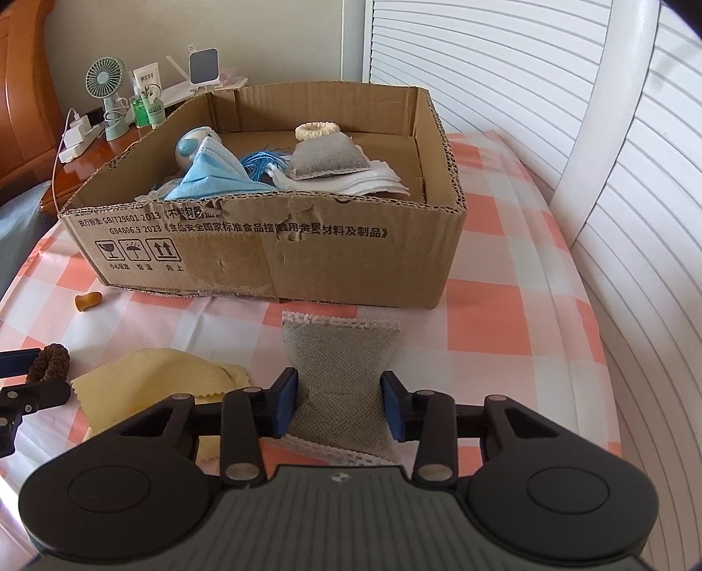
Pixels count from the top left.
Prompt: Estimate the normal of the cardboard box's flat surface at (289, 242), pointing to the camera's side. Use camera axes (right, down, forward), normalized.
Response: x=-0.08, y=0.76, z=-0.65

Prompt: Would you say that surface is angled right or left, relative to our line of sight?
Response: Left

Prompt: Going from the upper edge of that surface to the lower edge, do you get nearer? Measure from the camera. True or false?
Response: False

